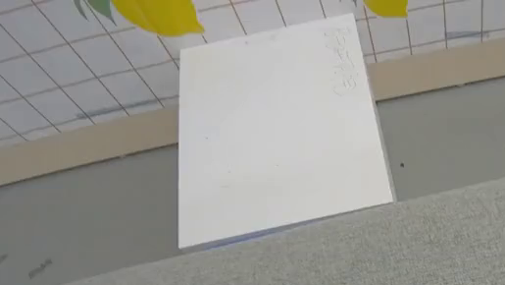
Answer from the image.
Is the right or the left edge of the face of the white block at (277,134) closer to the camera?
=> Right
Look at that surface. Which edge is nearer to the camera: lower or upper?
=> Lower
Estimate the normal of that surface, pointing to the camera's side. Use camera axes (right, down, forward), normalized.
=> (-0.38, -0.65, -0.65)
